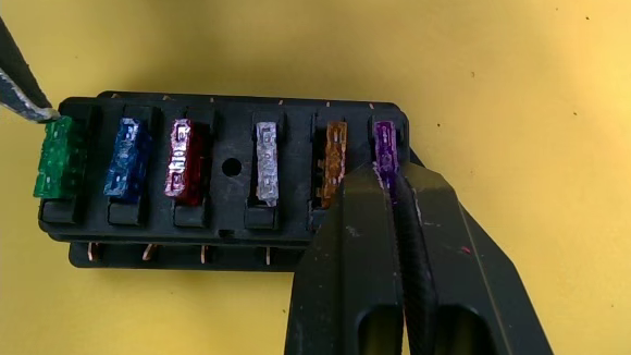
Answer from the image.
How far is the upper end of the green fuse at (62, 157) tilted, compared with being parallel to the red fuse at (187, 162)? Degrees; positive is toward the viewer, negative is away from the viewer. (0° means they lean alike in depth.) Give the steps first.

Ends: upper (69, 117); lower (56, 199)
Axis, lower to upper (right, down, forward): [0.00, -0.99, 0.16]
Other ends: upper (190, 119); lower (184, 205)
Other axis, lower to upper: [-0.02, -0.98, 0.21]
Result: 3

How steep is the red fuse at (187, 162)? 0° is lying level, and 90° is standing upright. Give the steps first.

Ends: lower (184, 205); upper (190, 119)
Axis, upper to lower (right, down, forward): [0.02, 0.98, -0.21]
Up: [-0.06, -0.18, -0.98]
Result: 2 degrees

